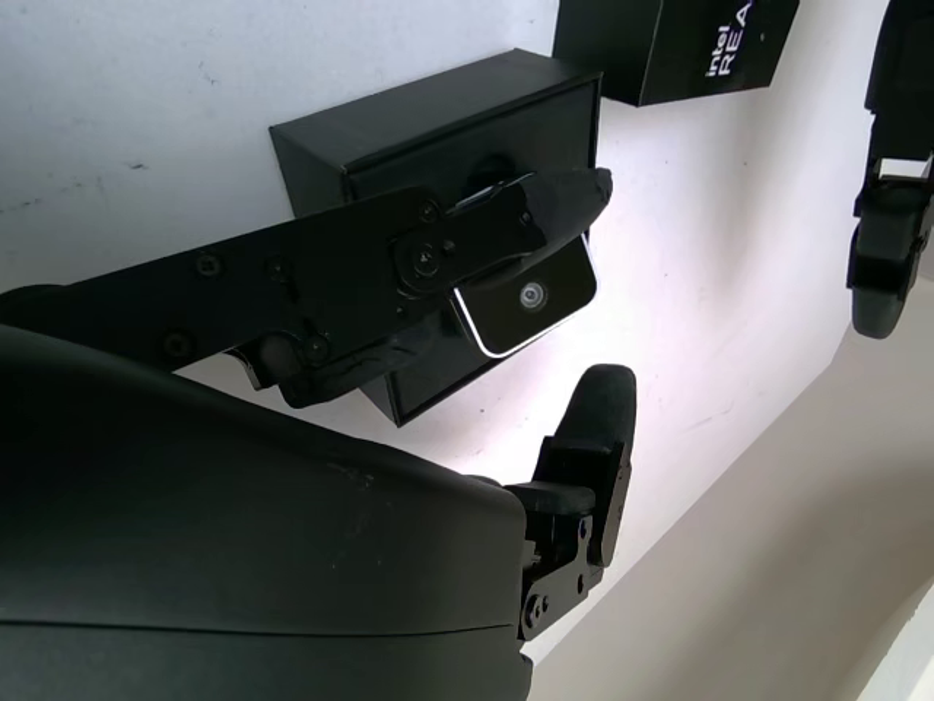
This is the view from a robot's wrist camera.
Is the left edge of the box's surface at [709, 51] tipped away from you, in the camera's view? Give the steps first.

Normal (right, down, forward): (0.62, 0.51, -0.60)
Result: No.

